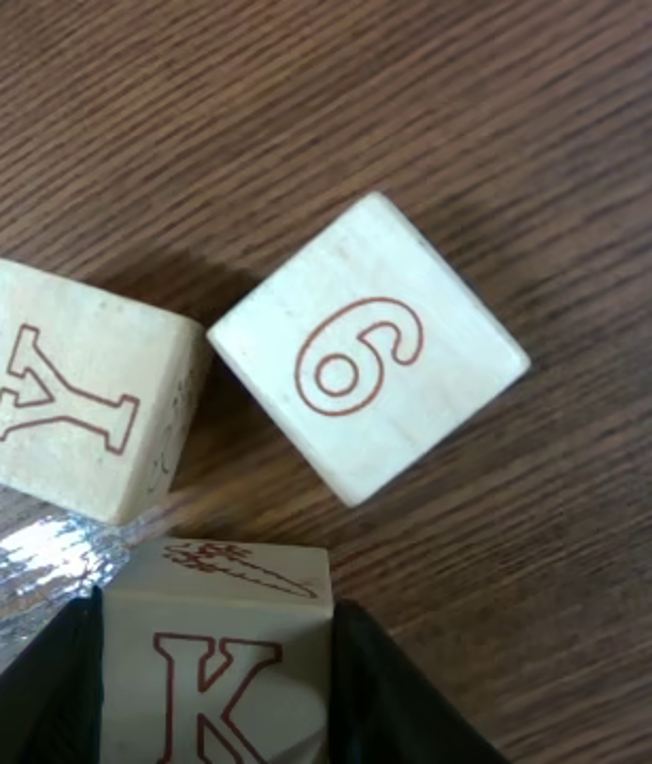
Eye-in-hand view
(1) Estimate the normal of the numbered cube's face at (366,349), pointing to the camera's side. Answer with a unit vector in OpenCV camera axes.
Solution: (0.00, -0.01, -1.00)
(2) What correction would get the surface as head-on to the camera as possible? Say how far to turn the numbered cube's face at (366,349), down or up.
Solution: turn it 3° down
